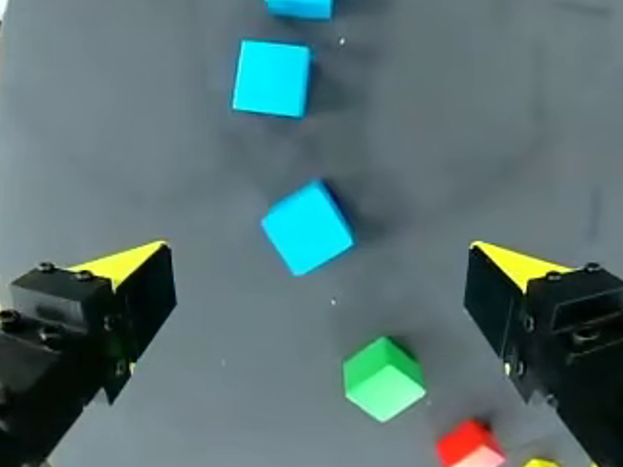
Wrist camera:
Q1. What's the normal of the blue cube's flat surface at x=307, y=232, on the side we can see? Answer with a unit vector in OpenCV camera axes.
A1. (-0.05, 0.25, -0.97)

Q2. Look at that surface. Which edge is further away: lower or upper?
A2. The lower edge.

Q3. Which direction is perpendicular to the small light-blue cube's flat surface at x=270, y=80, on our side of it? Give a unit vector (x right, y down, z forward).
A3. (-0.06, 0.25, -0.97)

